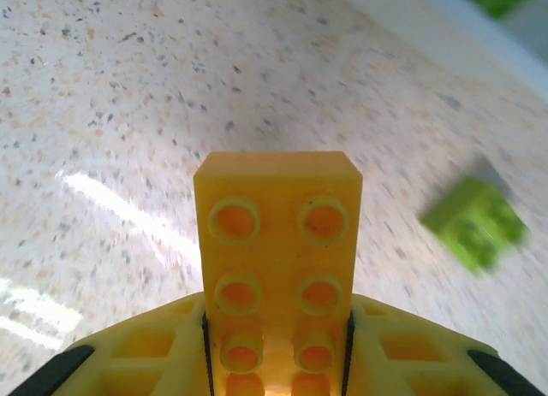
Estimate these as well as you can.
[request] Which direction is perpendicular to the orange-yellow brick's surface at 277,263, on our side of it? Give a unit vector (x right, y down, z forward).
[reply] x=-0.03, y=0.33, z=-0.95
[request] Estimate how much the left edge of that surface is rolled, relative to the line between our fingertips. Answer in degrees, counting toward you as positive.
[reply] -1
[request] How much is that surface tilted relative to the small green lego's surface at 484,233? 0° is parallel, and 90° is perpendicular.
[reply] 8°
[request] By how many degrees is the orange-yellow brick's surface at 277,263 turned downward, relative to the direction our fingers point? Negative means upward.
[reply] -9
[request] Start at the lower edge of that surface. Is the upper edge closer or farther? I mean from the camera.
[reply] closer
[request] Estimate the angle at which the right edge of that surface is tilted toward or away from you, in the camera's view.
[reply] 1° toward
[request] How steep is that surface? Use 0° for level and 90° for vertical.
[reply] 9°
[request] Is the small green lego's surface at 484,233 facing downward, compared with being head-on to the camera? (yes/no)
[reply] yes
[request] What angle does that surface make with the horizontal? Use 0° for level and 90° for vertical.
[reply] 4°
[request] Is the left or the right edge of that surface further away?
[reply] right
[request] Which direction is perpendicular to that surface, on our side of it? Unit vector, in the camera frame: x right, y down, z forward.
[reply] x=0.10, y=0.30, z=-0.95
